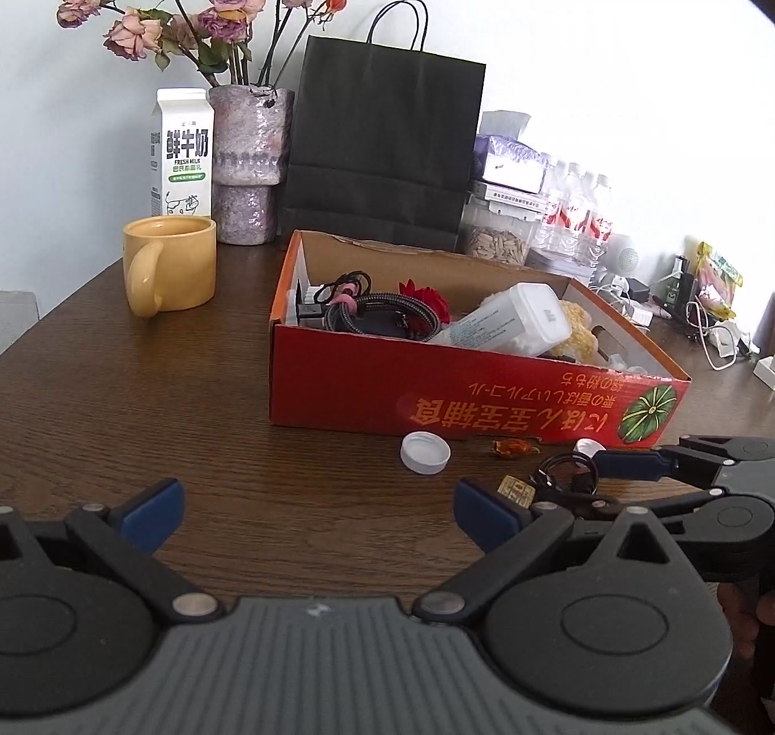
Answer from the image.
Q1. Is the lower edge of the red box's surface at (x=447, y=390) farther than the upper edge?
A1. yes

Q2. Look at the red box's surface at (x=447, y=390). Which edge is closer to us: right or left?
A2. left

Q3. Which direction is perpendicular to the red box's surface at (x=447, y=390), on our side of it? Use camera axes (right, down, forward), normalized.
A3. x=0.12, y=0.57, z=-0.82

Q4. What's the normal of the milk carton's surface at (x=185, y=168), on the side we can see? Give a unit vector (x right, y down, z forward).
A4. x=0.67, y=0.47, z=-0.58

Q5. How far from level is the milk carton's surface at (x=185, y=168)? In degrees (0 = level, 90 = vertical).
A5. 89 degrees

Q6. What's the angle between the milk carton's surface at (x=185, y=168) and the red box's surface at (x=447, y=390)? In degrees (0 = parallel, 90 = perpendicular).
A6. 35 degrees

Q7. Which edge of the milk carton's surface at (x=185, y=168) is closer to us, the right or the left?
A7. left

